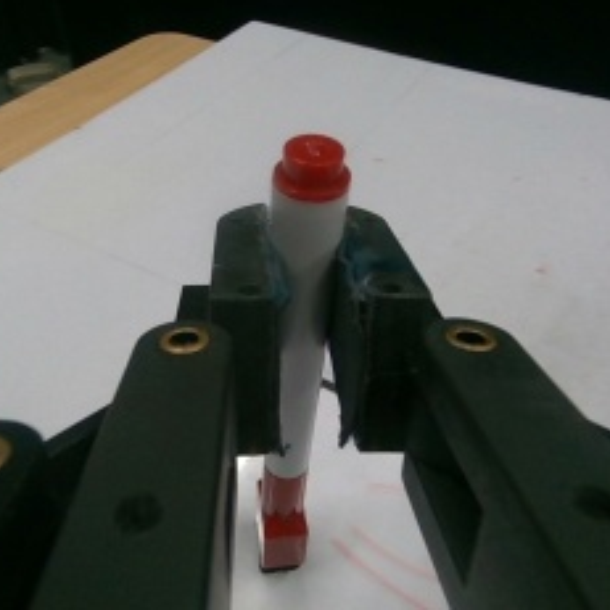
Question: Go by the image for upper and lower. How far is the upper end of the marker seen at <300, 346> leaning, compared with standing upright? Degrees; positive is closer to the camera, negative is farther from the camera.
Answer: -15

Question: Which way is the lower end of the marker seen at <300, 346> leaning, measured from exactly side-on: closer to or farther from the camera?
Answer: Farther from the camera

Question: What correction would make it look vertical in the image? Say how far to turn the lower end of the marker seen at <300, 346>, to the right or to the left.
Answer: Turn it to the right by 5 deg

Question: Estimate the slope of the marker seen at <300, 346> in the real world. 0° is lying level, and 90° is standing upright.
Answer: 75 deg

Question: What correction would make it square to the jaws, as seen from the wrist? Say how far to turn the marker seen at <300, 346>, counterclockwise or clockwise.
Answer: Turn it counterclockwise by 2 deg

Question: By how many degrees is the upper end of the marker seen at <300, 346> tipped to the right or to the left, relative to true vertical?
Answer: 0 deg

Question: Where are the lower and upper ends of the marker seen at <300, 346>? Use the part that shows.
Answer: <282, 571> and <317, 135>

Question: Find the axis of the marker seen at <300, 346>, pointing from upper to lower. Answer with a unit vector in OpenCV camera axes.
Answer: x=-0.07, y=0.87, z=0.49

